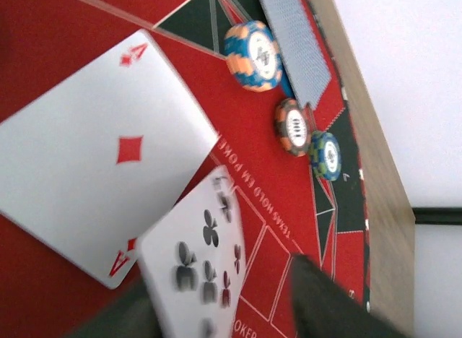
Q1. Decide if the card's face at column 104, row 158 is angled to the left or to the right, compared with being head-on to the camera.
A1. Right.

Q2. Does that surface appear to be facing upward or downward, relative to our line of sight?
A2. Up.

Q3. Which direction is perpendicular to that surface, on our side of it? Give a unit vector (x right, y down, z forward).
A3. (0.75, -0.12, -0.65)

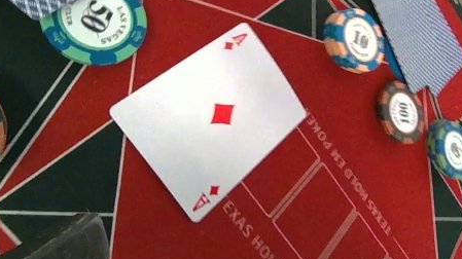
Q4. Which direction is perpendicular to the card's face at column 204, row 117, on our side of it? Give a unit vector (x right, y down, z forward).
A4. (0.47, -0.14, -0.87)

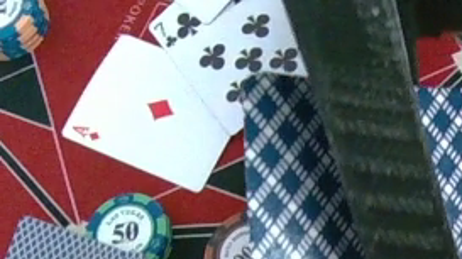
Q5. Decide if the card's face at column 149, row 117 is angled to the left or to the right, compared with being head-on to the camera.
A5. Left.

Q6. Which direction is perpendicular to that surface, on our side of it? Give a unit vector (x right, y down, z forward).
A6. (-0.48, -0.50, -0.72)

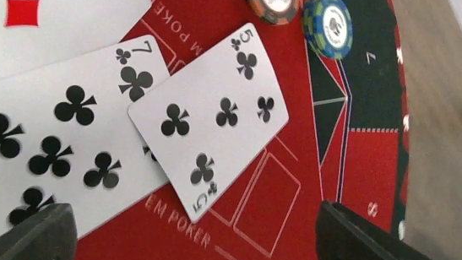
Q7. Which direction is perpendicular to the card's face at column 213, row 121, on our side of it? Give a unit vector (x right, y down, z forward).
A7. (0.69, 0.03, -0.72)

